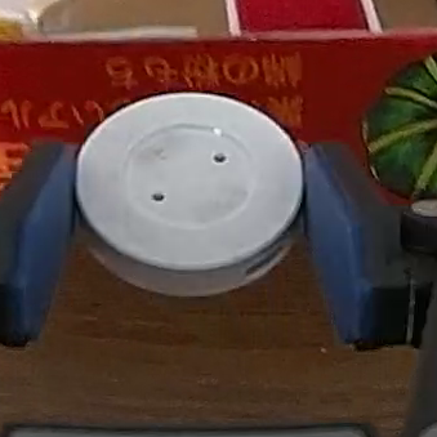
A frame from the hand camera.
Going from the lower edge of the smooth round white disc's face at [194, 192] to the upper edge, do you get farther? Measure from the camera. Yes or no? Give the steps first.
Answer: Normal (right, down, forward): (0.04, -0.64, -0.77)
Result: yes
